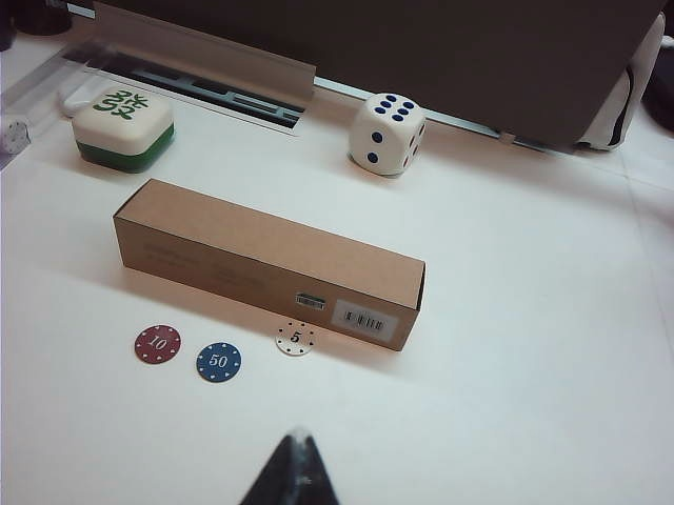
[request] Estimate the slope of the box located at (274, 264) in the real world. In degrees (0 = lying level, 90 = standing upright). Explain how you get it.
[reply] Ends: left (116, 210); right (418, 313)
Axis, right to left (right, down, forward): [-0.95, -0.32, 0.07]
Up: [0.16, -0.67, -0.72]
Result: 1 degree
